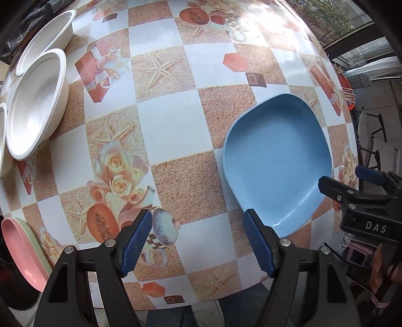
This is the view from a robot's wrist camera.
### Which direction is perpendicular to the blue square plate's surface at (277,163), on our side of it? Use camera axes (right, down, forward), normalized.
x=0.14, y=0.04, z=-0.99

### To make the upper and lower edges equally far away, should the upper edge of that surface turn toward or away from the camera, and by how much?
Turn it 3 deg away from the camera

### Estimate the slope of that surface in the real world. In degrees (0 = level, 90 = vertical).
1 deg

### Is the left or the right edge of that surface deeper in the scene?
Right

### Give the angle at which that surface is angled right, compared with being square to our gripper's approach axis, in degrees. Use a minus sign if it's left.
6

